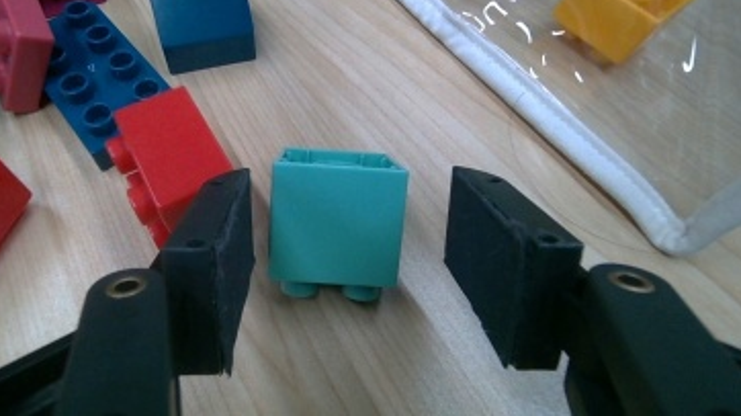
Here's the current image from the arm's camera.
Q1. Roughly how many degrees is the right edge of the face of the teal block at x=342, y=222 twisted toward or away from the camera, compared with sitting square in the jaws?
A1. 2° toward the camera

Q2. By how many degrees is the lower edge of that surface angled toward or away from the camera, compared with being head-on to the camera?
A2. 15° away from the camera

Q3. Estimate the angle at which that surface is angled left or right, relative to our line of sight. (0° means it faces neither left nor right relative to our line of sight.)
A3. 2° right

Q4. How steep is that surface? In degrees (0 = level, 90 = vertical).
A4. 41°

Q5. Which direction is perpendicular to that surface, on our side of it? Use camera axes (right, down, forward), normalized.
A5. (0.10, 0.23, -0.97)

